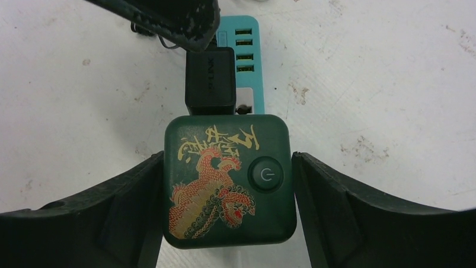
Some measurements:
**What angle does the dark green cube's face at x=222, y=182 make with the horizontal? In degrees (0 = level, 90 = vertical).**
5°

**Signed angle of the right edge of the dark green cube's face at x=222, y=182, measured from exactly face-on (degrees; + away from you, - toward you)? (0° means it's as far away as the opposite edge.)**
1

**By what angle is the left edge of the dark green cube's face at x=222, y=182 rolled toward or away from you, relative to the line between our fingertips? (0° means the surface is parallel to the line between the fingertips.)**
4° toward me

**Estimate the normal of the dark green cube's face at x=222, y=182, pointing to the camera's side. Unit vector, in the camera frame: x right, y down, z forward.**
[0.08, -0.22, -0.97]

